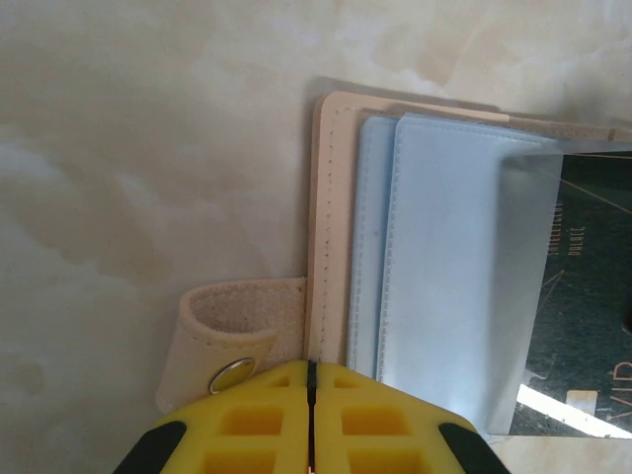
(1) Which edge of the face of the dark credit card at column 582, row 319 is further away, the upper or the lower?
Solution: the lower edge
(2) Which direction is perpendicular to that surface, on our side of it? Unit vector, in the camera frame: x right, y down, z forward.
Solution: (-0.14, 0.20, -0.97)
